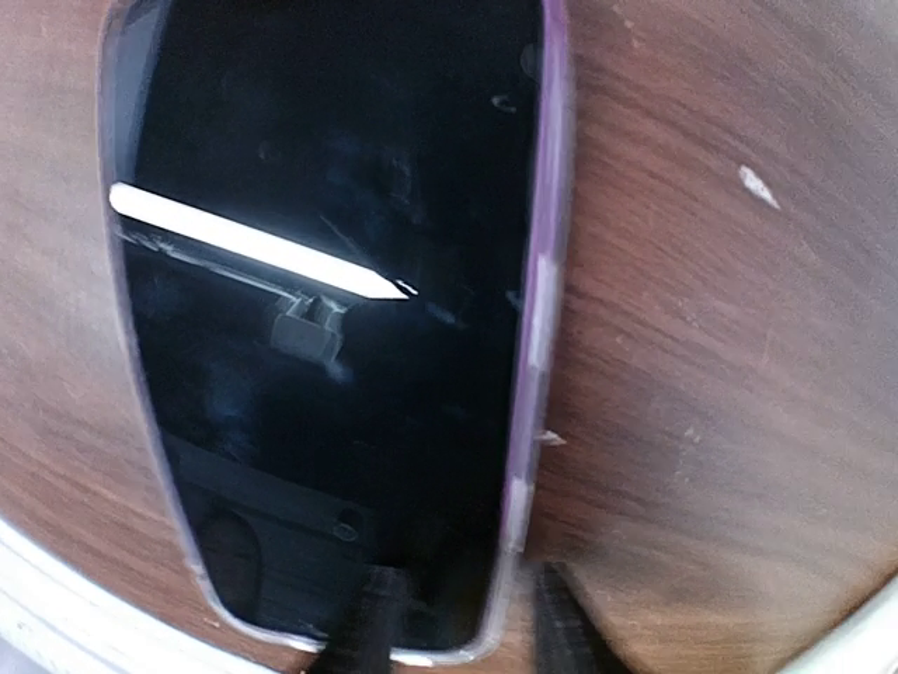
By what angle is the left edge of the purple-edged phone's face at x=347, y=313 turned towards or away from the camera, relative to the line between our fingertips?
0°
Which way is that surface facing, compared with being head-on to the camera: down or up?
down
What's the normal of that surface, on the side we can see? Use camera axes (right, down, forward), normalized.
x=-0.02, y=0.30, z=-0.95
